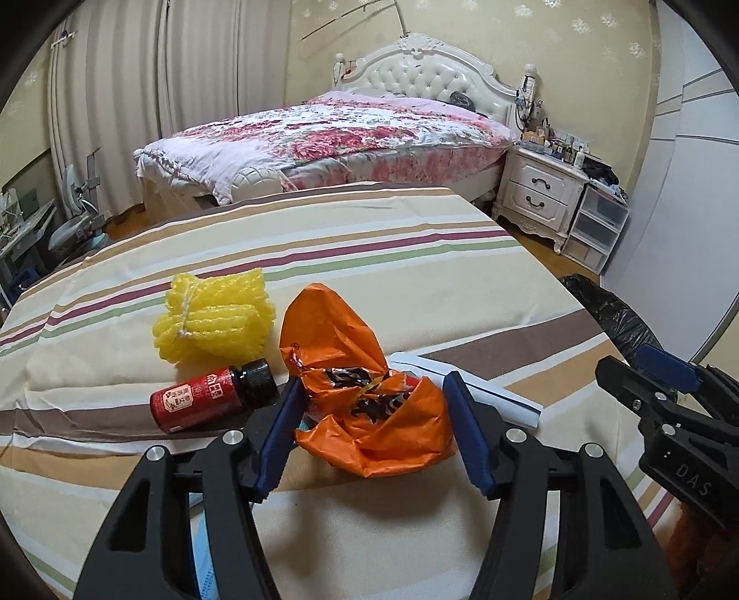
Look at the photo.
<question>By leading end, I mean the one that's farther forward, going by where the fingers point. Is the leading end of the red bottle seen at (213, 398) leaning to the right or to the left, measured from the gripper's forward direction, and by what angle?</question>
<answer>61 degrees to the right.</answer>
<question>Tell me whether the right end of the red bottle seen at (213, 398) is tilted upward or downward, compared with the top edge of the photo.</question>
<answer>Upward.</answer>
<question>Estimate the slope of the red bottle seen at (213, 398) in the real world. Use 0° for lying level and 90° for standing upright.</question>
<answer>5 degrees.</answer>
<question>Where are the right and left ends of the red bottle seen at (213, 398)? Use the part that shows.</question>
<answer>(274, 379) and (152, 415)</answer>
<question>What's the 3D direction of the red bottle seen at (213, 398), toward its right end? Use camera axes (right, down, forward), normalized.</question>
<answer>x=0.87, y=-0.24, z=0.43</answer>
